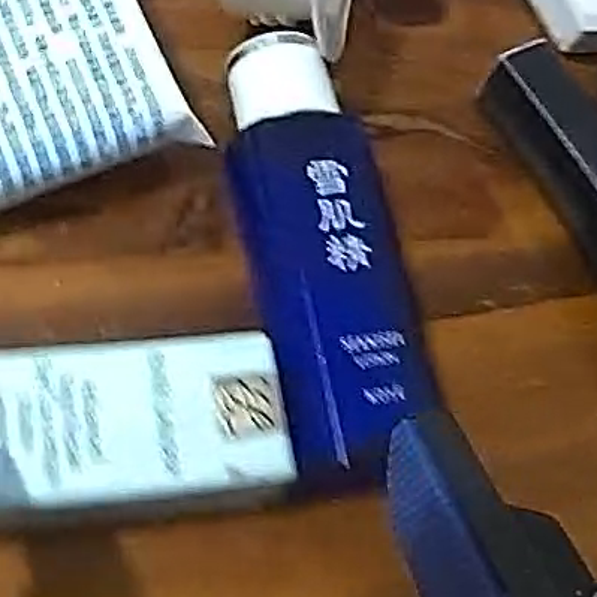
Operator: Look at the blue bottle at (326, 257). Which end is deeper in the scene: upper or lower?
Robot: upper
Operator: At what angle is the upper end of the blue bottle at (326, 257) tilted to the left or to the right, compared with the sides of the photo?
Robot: left by 15 deg
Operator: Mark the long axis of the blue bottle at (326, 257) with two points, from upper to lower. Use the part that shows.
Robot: (263, 34) and (383, 481)
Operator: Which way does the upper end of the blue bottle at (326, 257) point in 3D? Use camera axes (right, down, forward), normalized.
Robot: [-0.23, -0.91, 0.34]
